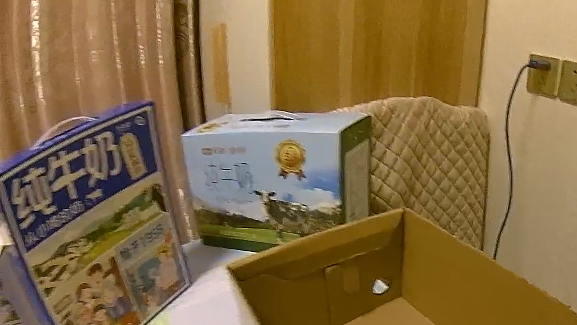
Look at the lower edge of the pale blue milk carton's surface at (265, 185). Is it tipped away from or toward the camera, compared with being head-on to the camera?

Away

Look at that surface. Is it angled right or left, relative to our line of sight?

Left

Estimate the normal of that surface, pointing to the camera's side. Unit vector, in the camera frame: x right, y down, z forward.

(-0.43, 0.27, -0.86)

